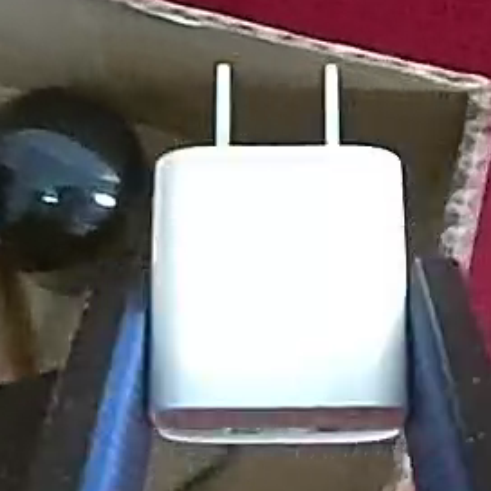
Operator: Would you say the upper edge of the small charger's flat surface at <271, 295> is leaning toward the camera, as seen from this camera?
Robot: no
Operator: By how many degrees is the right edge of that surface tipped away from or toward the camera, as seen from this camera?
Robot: 0 degrees
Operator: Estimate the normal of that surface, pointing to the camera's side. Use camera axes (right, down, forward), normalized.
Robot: [-0.02, -0.28, -0.96]
